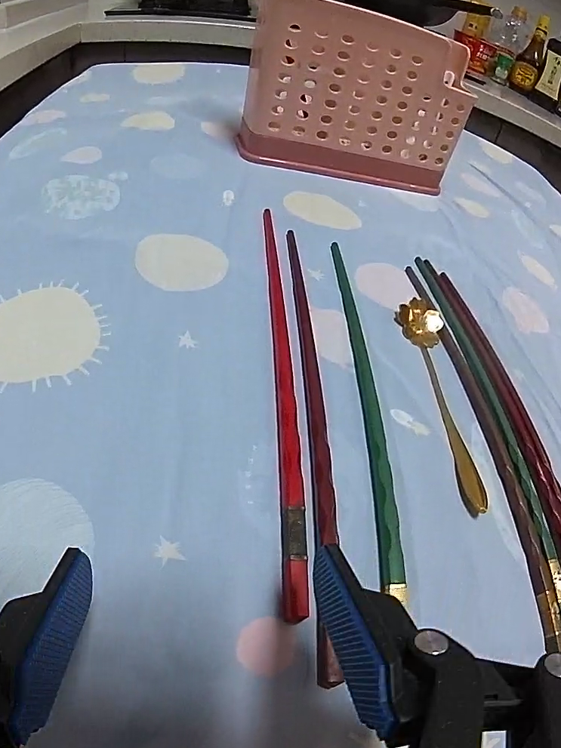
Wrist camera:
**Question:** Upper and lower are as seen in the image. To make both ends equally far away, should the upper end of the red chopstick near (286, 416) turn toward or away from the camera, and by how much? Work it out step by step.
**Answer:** Ends: upper (265, 208); lower (295, 624)
Axis, lower to upper (right, down, forward): (-0.06, -0.76, 0.65)
Result: turn it 44 deg toward the camera

